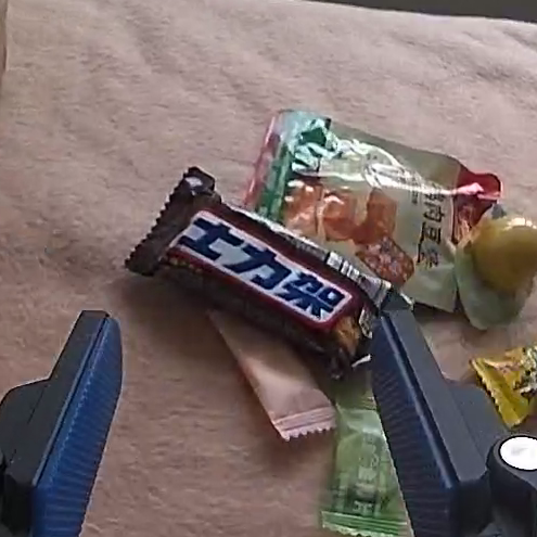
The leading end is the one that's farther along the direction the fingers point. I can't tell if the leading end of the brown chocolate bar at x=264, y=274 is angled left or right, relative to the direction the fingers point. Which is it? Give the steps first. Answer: Ends: left x=155, y=211; right x=374, y=336
Axis, right to left (right, down, forward): [-0.87, -0.50, 0.02]
Fingers: [-0.04, -0.42, 0.90]
Result: Left
